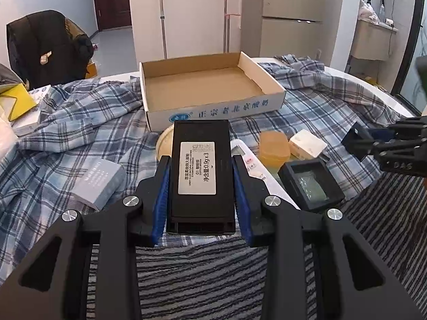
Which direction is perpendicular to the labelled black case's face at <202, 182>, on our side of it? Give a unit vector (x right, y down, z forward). x=0.00, y=-0.46, z=-0.89
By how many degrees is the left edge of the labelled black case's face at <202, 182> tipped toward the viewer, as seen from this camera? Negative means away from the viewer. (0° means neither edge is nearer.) -2
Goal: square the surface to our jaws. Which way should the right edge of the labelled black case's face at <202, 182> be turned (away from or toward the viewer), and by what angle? turn it away from the viewer by 3°
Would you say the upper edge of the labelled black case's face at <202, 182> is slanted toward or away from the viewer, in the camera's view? away from the viewer
